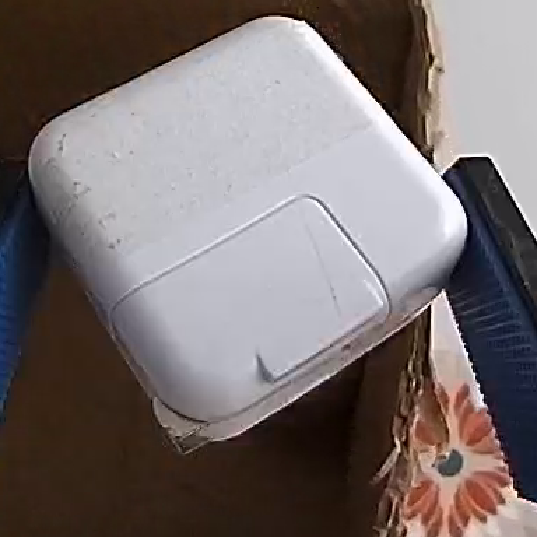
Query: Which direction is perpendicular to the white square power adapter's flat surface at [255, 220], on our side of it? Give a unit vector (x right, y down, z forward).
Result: x=0.06, y=-0.31, z=-0.95
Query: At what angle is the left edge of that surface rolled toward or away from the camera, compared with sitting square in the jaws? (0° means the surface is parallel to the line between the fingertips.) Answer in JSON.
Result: {"direction": "toward", "degrees": 2}
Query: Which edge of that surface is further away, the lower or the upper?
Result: upper
